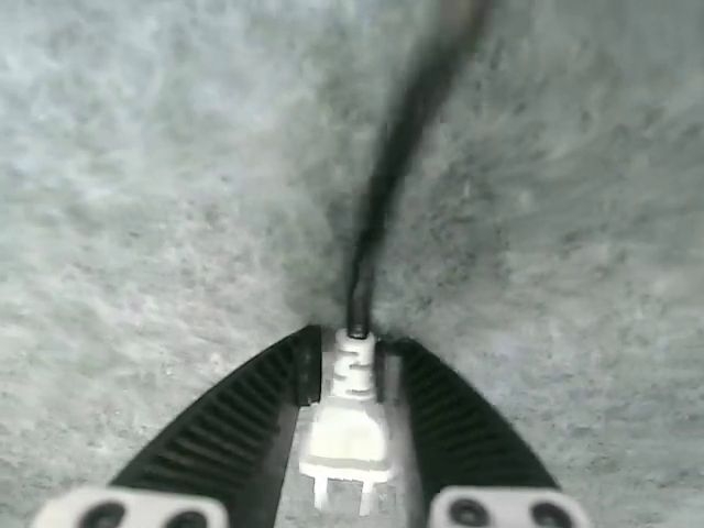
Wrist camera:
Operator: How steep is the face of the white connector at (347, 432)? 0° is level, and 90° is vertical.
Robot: 38 degrees.
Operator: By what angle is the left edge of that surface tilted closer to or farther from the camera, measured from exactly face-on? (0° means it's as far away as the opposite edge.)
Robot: 4 degrees farther from the camera.
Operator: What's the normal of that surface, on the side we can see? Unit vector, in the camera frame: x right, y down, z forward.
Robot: (-0.06, -0.01, -1.00)
